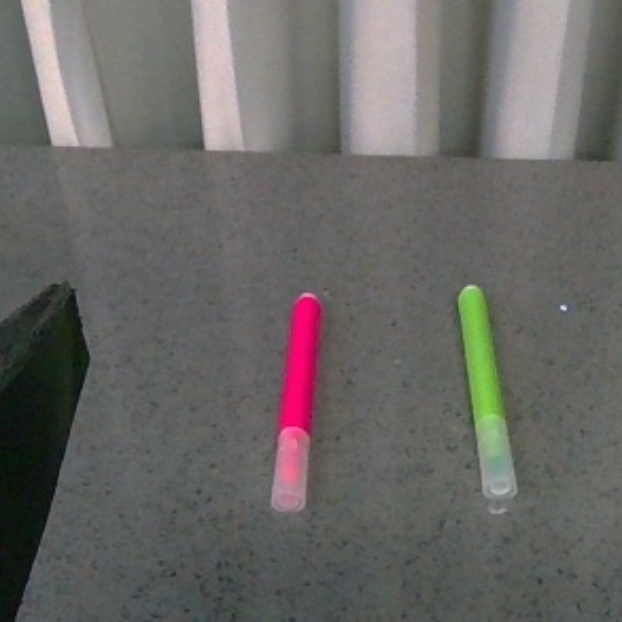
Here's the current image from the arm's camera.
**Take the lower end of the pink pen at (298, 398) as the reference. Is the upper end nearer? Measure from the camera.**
No.

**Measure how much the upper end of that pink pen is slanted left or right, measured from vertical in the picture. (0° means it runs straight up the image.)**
6 degrees right.

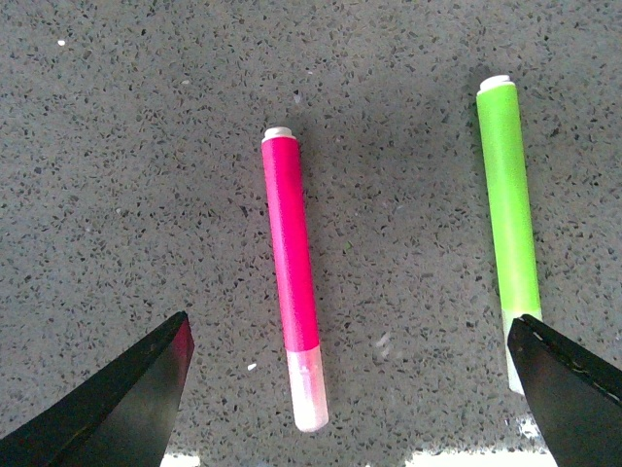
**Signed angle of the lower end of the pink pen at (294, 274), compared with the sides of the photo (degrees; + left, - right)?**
-7

